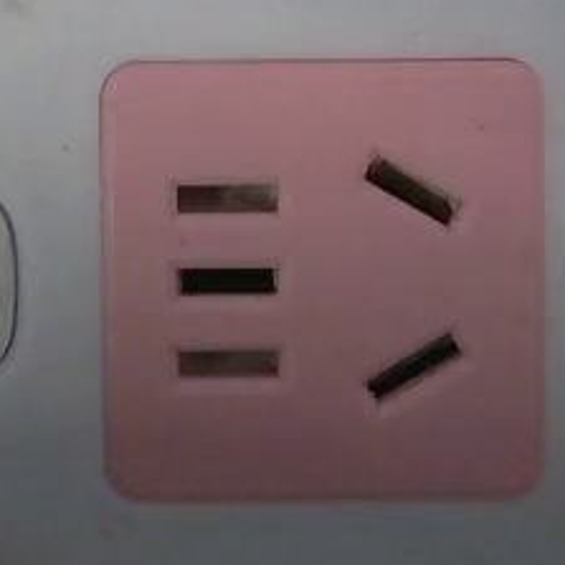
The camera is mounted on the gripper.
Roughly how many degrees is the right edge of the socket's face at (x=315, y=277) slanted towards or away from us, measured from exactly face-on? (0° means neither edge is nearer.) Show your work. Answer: Normal (right, down, forward): x=0.10, y=0.18, z=-0.98
Result: away from us by 8 degrees
